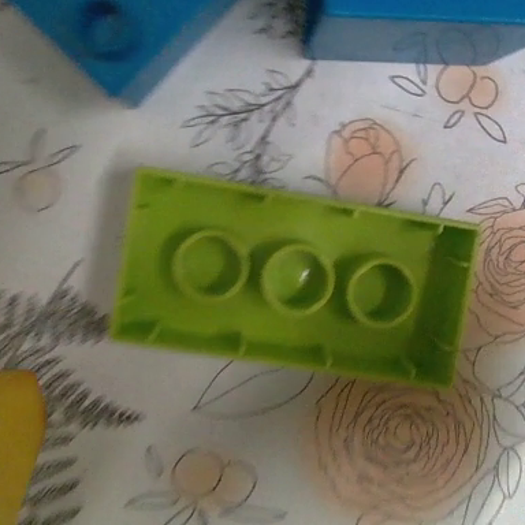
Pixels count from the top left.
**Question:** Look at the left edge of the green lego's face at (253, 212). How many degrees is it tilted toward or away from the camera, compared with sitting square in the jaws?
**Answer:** Toward by 6 degrees

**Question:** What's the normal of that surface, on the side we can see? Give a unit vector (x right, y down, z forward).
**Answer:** [0.03, 0.19, -0.98]

